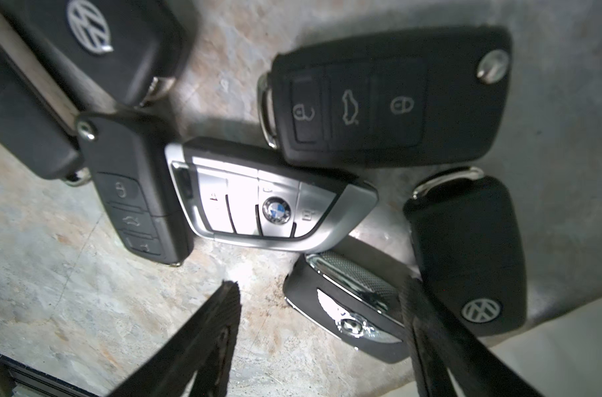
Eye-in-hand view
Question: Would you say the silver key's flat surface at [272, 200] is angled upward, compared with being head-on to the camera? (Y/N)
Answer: N

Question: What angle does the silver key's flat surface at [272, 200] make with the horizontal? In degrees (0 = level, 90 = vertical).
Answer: 1°

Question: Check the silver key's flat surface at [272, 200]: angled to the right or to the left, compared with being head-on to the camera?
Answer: Left

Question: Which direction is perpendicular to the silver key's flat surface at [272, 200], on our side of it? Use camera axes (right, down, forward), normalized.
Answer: [-0.18, 0.39, -0.90]

